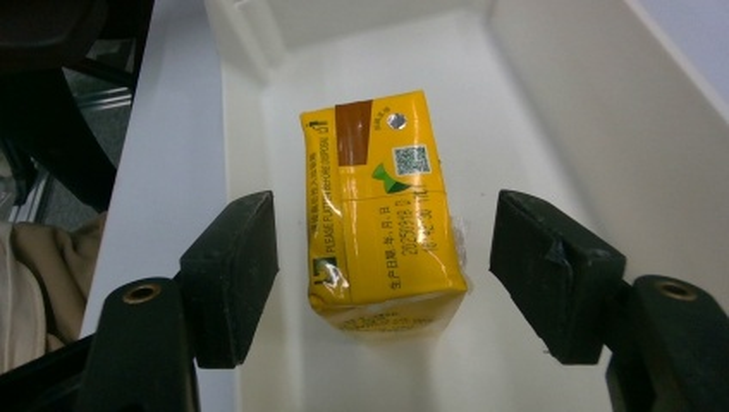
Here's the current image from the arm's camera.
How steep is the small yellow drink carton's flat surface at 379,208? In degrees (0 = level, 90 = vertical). 4°
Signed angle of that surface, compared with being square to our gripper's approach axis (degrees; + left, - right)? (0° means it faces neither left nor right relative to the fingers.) 11
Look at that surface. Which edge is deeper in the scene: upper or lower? upper
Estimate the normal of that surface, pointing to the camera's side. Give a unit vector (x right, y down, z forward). (-0.13, -0.38, -0.92)
